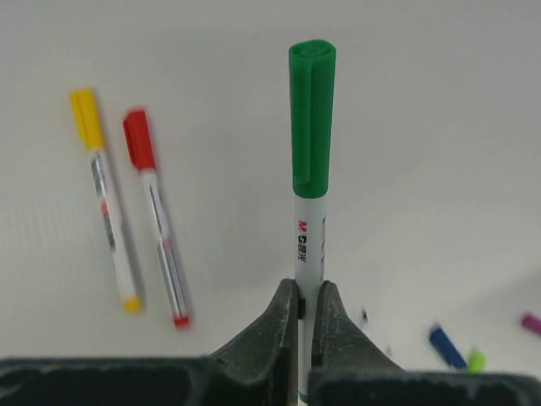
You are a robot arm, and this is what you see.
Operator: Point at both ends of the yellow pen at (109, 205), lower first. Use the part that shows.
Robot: (134, 312) and (81, 88)
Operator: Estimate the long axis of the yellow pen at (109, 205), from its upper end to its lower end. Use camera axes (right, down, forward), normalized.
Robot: [0.24, 0.95, -0.18]
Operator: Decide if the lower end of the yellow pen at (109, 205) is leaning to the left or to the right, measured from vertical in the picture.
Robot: To the right.
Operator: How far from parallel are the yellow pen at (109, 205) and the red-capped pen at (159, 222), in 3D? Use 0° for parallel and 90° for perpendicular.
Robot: 0°.
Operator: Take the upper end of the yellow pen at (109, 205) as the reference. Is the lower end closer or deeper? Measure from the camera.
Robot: Closer.
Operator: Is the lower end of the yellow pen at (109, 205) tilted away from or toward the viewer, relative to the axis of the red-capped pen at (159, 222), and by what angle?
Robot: 0°.
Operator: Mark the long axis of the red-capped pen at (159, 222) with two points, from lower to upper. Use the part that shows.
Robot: (184, 328) and (133, 108)
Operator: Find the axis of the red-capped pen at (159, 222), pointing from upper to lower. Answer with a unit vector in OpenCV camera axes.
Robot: [0.23, 0.96, -0.18]
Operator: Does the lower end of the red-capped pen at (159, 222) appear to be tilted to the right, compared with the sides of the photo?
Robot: Yes.
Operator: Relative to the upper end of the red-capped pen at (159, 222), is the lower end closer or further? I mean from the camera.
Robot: Closer.
